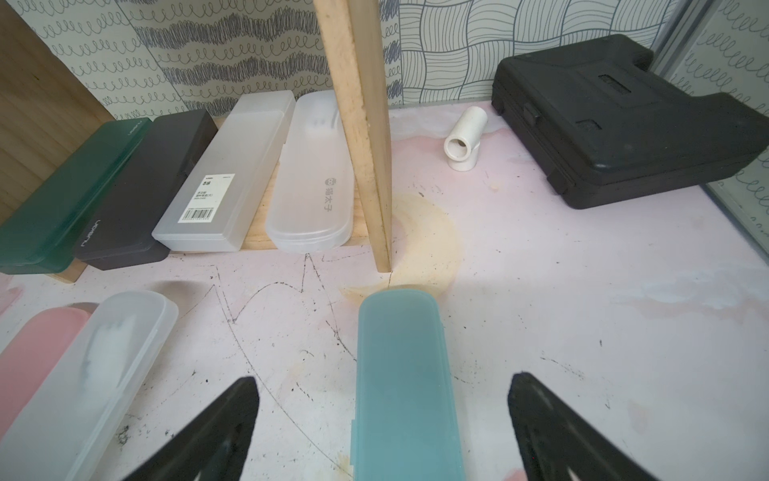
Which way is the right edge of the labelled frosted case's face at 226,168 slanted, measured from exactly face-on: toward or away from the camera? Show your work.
Normal (right, down, forward): (-0.08, -0.57, -0.82)
Result: Toward the camera.
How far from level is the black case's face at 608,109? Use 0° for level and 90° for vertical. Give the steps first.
Normal (right, down, forward): (-0.11, -0.57, -0.82)
Up: (-0.10, -0.58, -0.81)
Result: 1 degree.
